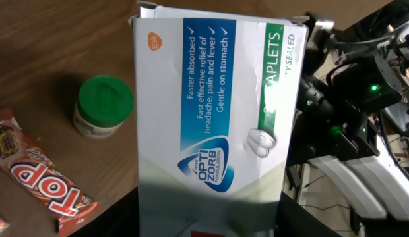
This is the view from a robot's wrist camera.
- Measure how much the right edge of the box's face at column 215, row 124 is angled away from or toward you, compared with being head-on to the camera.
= 3° away from me
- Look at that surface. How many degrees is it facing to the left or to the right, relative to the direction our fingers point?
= 0°
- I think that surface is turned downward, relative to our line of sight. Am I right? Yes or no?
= Yes
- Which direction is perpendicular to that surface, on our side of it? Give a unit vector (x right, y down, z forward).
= (-0.01, 0.19, -0.98)
